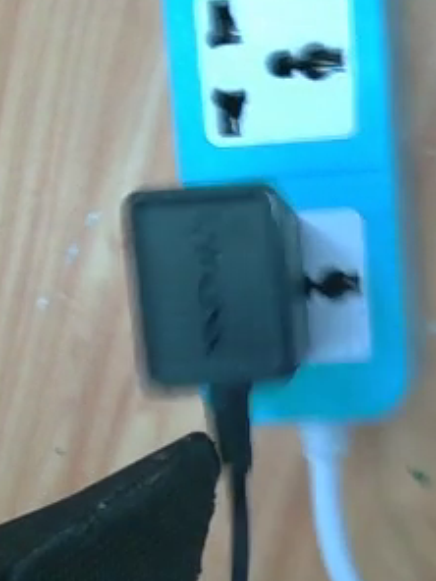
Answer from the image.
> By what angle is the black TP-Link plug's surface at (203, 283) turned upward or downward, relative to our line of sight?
downward by 3 deg
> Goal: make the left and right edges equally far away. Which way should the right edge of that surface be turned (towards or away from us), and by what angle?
turn it away from us by 18 deg
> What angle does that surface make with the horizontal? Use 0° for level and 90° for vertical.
4 deg
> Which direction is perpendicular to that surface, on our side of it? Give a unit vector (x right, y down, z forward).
(-0.30, 0.06, -0.95)
